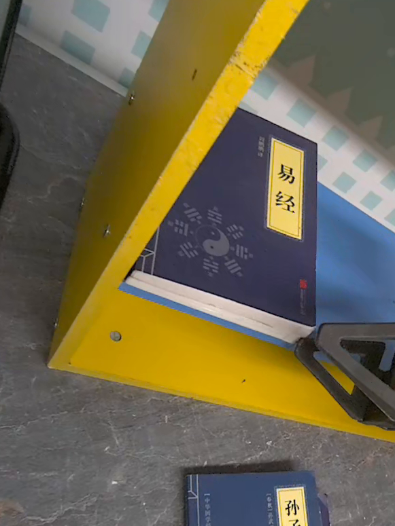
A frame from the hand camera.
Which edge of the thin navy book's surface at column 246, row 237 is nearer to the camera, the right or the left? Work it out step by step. Normal (right, down, forward): (0.34, -0.54, -0.77)
Result: The left edge
